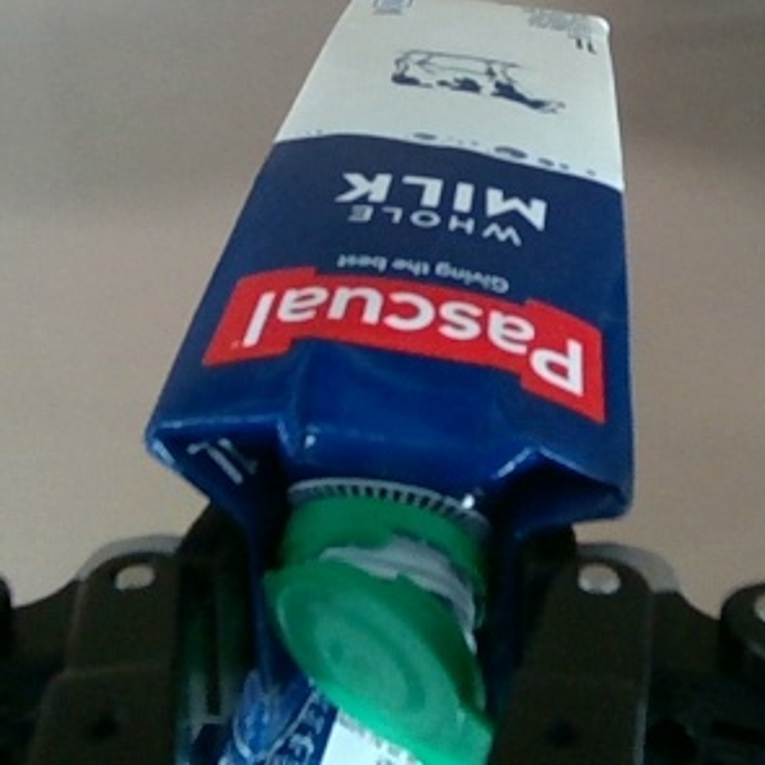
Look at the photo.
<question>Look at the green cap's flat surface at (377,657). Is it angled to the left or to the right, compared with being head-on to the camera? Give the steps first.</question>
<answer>Normal (right, down, forward): x=-0.40, y=0.50, z=-0.77
Result: to the left</answer>
